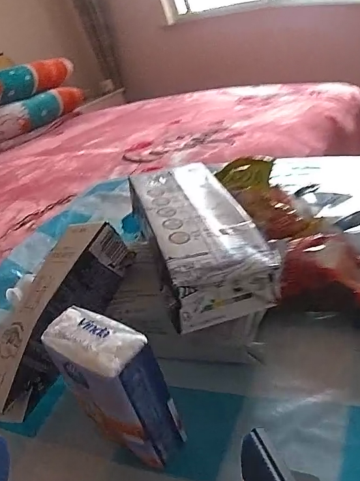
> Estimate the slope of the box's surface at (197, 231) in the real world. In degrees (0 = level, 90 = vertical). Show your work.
Normal (right, down, forward): [-0.05, -0.83, -0.56]
Up: [-0.23, -0.85, -0.47]
Result: 12 deg
